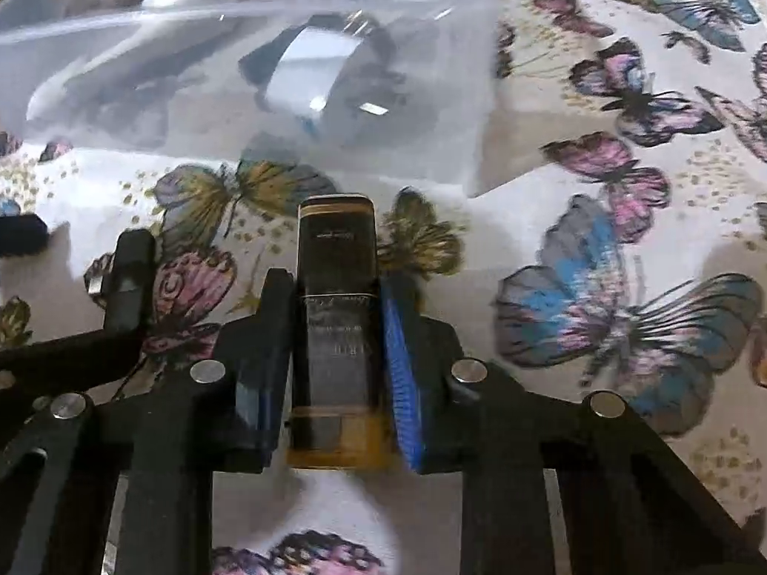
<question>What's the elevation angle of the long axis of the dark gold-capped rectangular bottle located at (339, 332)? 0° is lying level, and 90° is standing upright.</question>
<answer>2°</answer>
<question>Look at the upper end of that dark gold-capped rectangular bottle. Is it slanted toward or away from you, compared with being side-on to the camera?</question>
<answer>Away from me</answer>
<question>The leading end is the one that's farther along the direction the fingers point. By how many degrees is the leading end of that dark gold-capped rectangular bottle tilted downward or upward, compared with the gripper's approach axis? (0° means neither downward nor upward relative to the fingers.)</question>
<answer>35° upward</answer>
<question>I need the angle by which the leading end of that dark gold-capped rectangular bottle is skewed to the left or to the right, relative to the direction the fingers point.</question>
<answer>2° to the left</answer>
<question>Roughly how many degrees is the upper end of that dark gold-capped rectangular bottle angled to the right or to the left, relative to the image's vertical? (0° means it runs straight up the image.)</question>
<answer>2° to the left</answer>
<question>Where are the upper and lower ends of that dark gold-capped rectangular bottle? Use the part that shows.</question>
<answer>(334, 194) and (345, 469)</answer>
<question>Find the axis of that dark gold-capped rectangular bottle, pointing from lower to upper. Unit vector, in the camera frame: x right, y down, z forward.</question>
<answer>(-0.09, -0.90, 0.44)</answer>
